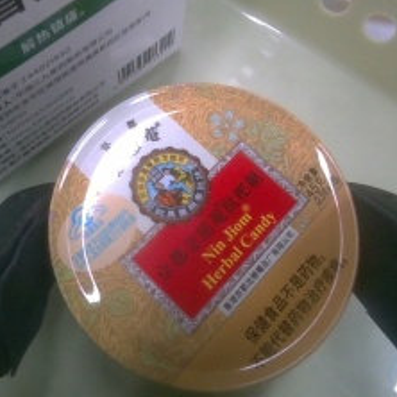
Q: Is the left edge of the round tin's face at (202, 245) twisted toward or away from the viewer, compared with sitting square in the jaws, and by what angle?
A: toward by 2°
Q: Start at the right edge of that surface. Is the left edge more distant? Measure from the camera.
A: no
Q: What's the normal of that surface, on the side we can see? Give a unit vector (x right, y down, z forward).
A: [0.13, -0.20, -0.97]
